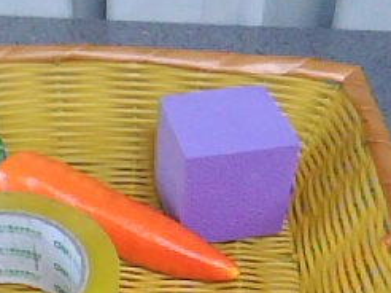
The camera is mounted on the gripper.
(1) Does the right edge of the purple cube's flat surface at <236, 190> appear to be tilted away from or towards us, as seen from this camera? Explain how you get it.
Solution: Normal (right, down, forward): x=0.25, y=0.56, z=-0.79
Result: Away from us.
